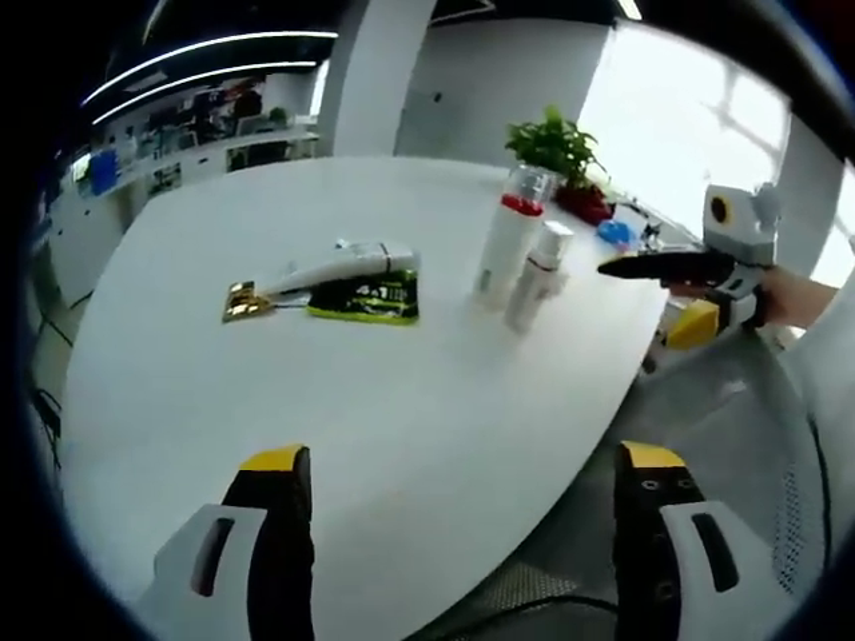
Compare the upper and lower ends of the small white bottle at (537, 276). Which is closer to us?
The upper end.
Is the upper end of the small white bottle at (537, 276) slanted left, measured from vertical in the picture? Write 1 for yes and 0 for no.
0
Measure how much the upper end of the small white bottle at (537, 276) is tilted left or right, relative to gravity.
0 degrees.
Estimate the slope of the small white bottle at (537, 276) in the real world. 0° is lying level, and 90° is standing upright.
87 degrees.
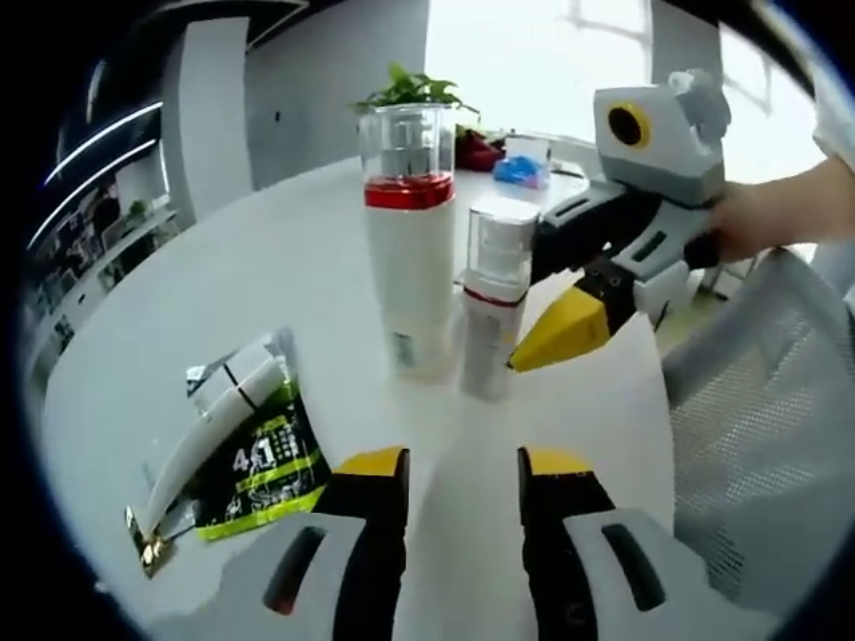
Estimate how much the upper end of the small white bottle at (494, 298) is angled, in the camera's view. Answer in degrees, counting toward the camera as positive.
36
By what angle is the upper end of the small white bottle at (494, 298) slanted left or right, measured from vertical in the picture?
Right by 6 degrees.
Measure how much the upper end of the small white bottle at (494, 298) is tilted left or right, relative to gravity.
Left by 1 degree.
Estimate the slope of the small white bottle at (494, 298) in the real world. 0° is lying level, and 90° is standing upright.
86 degrees.
